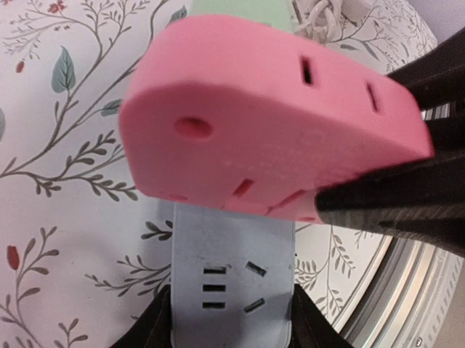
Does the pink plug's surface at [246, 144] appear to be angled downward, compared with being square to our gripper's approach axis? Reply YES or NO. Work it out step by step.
Normal (right, down, forward): [-0.09, 0.90, -0.42]
Fingers: [0.00, -0.43, 0.90]
Result: YES
